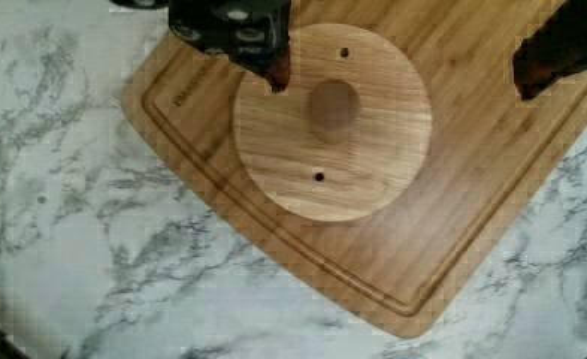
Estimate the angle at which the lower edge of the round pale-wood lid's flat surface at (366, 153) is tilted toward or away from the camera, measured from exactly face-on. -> Toward by 4 deg
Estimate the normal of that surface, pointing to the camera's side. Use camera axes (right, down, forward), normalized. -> (-0.05, -0.02, -1.00)
